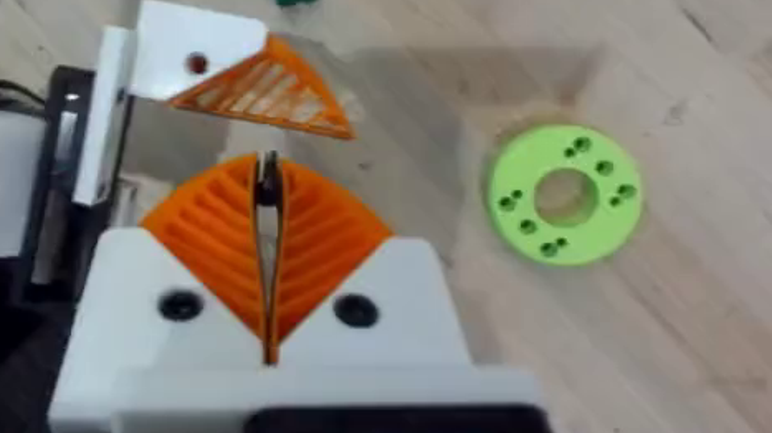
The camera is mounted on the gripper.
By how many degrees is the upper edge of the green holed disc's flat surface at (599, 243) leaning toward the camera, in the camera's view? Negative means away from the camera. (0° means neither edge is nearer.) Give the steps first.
Normal (right, down, forward): x=0.05, y=0.29, z=-0.96
Result: 20

